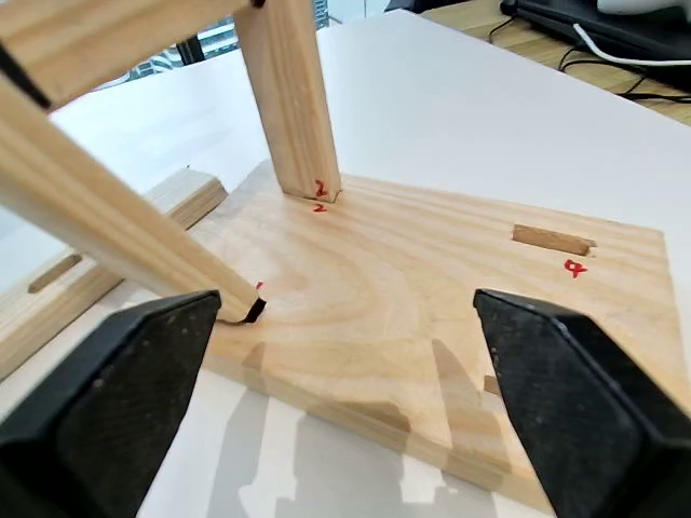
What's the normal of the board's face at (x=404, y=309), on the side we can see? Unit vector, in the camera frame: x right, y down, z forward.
x=-0.11, y=-0.71, z=-0.70
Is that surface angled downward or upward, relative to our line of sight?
up
